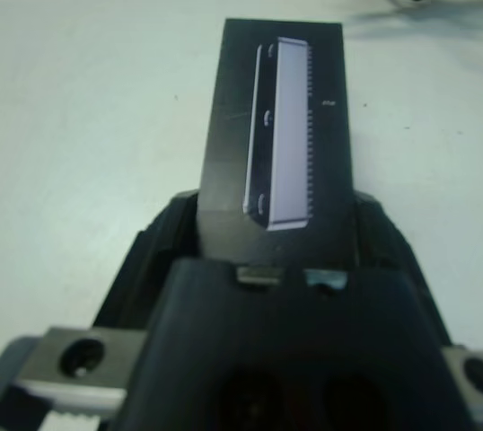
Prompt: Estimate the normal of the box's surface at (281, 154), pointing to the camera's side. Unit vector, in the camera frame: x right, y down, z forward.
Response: (-0.11, -0.32, -0.94)

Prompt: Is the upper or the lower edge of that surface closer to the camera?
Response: lower

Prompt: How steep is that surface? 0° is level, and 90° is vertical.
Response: 7°

